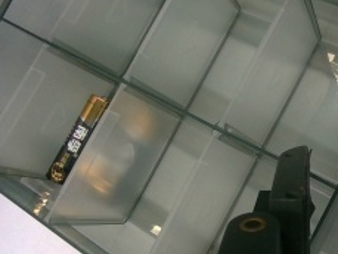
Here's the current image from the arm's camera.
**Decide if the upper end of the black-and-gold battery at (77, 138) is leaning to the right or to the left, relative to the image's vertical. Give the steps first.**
Ends: upper (100, 96); lower (53, 181)
Result: To the right

